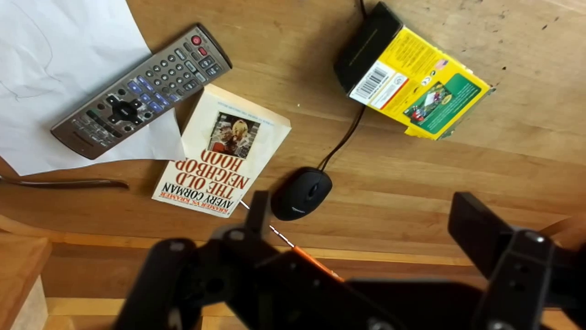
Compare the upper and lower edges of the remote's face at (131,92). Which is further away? The lower edge.
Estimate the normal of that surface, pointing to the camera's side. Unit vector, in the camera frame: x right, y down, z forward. x=0.15, y=0.61, z=-0.78
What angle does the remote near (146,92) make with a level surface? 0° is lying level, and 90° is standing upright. 6°.
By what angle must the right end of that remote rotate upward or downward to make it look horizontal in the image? Turn it downward by 36°.
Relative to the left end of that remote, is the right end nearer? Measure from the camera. Yes.
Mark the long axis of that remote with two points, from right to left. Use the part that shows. (217,41) and (68,149)
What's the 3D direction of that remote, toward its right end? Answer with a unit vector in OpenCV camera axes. x=0.84, y=-0.49, z=-0.22
